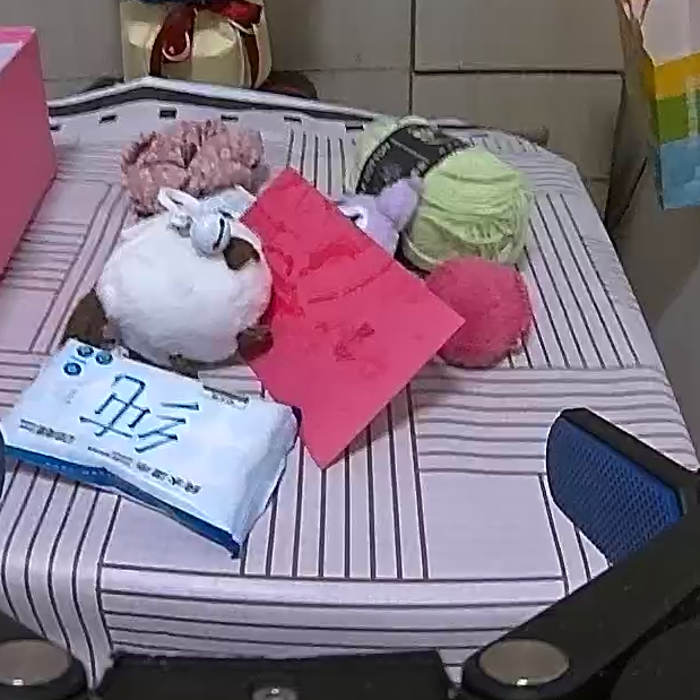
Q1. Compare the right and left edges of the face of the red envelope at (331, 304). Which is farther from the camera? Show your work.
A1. Normal (right, down, forward): [-0.54, -0.44, -0.71]
Result: left

